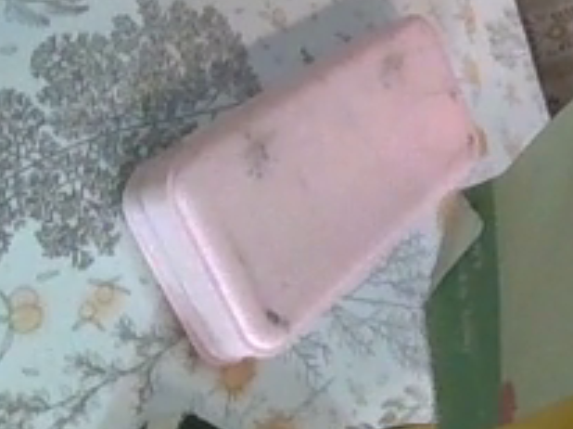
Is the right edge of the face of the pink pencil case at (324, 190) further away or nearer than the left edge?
further away
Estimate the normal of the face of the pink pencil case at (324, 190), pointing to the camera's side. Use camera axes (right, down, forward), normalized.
x=0.73, y=-0.18, z=-0.66
